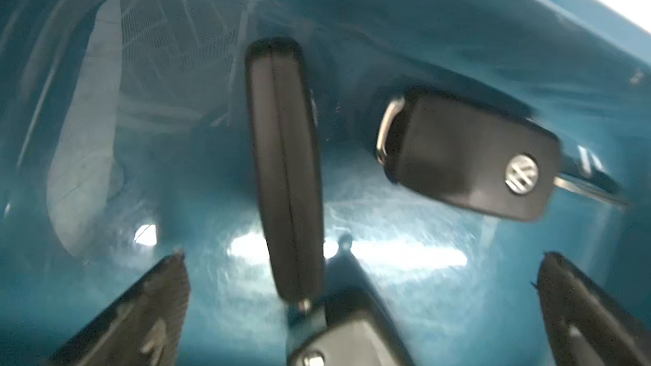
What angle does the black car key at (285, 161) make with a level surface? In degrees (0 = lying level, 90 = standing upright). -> 1°
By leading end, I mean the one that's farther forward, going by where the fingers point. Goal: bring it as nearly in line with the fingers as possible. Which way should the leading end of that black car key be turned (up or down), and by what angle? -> turn it down by 71°
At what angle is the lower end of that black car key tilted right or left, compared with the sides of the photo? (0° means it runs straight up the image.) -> right by 7°
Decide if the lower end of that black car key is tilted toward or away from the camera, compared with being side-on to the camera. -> away
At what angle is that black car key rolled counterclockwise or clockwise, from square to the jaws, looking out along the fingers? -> counterclockwise by 6°
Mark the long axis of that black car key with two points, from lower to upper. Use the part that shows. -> (304, 302) and (270, 38)
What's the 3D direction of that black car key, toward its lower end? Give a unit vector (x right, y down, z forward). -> x=0.13, y=0.91, z=0.41
